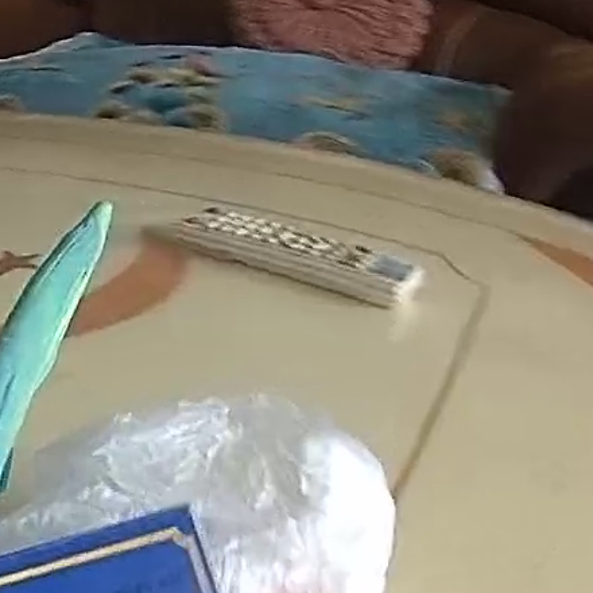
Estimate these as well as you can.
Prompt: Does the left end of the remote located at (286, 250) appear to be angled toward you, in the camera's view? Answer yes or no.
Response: No.

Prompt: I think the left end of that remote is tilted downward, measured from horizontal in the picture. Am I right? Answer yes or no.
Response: No.

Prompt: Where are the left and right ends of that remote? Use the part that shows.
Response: (153, 214) and (418, 293)

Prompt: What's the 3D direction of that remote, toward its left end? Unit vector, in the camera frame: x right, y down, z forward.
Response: [-0.89, -0.28, 0.37]

